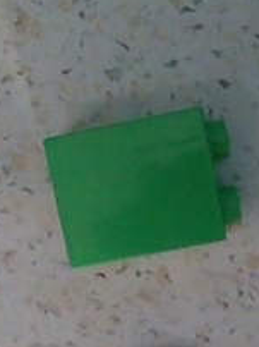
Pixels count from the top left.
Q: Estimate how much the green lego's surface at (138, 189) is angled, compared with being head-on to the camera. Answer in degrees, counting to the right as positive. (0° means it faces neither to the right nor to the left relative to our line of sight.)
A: -5
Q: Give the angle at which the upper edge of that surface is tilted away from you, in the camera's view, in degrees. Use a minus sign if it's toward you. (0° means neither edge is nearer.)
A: 0
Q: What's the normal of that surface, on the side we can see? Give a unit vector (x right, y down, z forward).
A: [-0.11, -0.02, -0.99]
